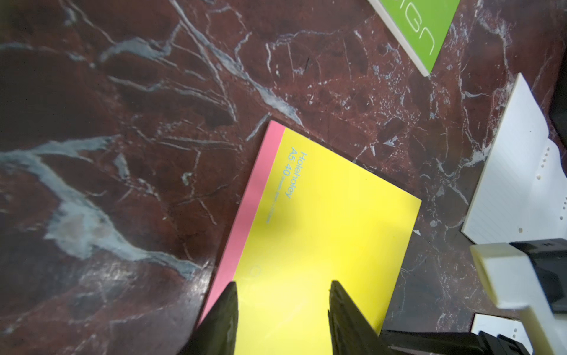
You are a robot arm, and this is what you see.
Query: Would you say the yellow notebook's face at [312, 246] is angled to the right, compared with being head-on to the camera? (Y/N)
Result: Y
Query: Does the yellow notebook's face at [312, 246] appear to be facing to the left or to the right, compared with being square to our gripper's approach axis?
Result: To the right.
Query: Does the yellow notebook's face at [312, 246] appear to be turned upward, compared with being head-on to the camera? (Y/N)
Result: N
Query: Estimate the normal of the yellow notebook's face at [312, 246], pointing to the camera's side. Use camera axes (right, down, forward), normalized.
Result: [0.43, 0.10, -0.90]
